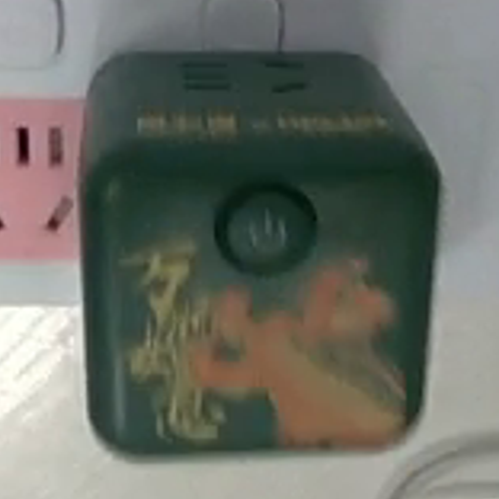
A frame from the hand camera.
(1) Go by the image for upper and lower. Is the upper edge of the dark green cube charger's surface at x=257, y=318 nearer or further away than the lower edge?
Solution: nearer
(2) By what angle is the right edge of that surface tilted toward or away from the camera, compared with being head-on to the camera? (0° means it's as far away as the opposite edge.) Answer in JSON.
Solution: {"direction": "away", "degrees": 6}
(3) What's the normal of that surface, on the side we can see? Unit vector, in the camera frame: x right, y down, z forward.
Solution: x=0.09, y=0.41, z=-0.91
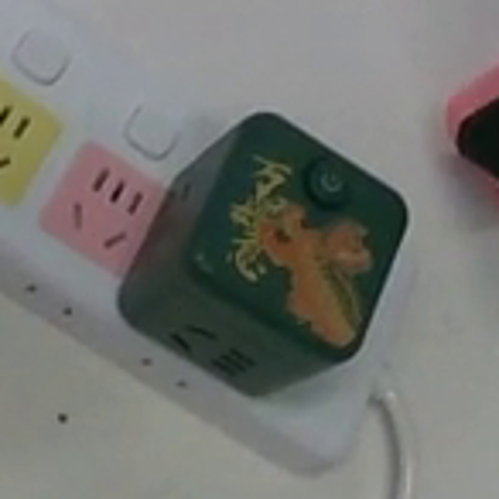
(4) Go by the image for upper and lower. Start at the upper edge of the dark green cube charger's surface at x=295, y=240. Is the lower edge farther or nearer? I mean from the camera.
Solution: nearer
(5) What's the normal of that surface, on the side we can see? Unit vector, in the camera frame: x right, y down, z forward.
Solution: x=0.42, y=-0.27, z=-0.87
